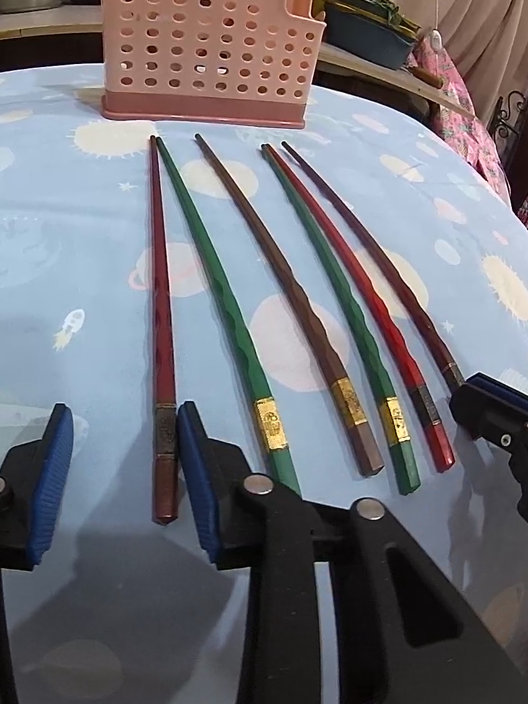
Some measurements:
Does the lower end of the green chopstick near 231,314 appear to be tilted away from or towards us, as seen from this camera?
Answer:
towards
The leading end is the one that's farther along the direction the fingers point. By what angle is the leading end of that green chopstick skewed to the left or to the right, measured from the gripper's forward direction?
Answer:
9 degrees left
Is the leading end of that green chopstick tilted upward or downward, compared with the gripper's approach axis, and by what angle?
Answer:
36 degrees up
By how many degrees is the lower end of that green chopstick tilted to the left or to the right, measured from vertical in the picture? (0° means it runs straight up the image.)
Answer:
20 degrees right
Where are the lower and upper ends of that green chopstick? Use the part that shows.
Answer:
289,496 and 156,138
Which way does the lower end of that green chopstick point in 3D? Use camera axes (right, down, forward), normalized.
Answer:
x=0.33, y=0.83, z=-0.45
